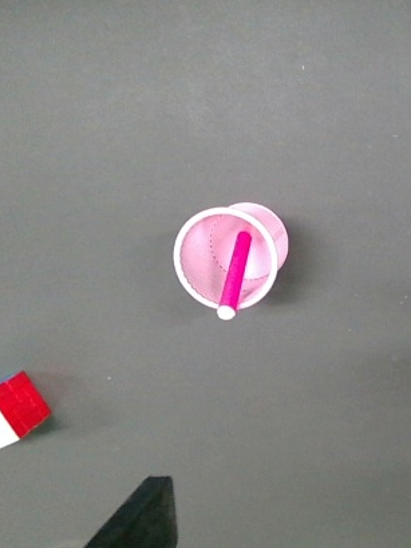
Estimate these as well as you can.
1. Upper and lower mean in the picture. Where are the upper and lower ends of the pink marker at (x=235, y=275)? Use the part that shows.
(x=246, y=231) and (x=224, y=319)
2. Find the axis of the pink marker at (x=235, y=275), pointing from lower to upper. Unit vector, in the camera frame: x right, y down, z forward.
(0.22, -0.77, 0.60)
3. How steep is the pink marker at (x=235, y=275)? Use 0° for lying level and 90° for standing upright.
52°.
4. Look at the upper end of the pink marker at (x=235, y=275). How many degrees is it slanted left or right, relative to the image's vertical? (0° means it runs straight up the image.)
Right by 14°.
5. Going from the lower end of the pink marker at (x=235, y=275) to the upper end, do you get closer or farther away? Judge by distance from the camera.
Farther away.
